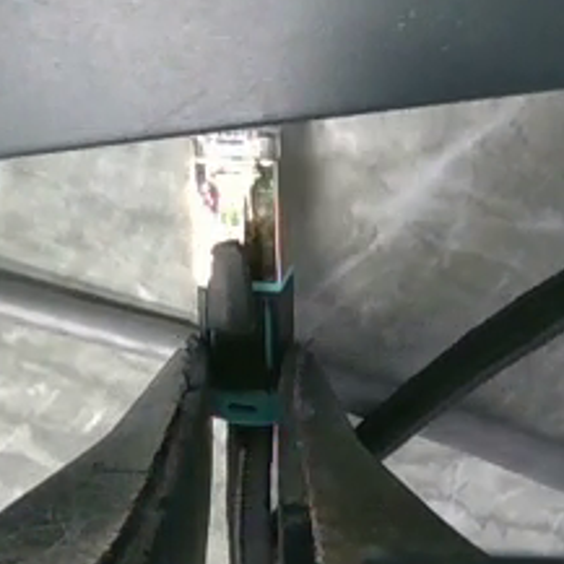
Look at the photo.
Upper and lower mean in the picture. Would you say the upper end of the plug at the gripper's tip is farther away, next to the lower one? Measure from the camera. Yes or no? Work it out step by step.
Ends: upper [226, 131]; lower [255, 425]
Axis, lower to upper (right, down, forward): (-0.09, -0.97, -0.21)
Result: no
